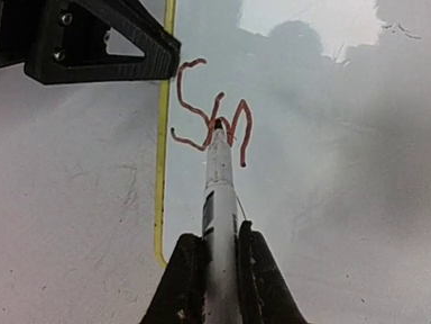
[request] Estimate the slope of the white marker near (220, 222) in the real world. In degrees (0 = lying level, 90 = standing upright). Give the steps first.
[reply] Ends: lower (223, 323); upper (217, 120)
Axis, upper to lower (right, down, forward): [0.01, 0.55, -0.84]
Up: [-0.17, -0.48, -0.86]
Result: 27 degrees
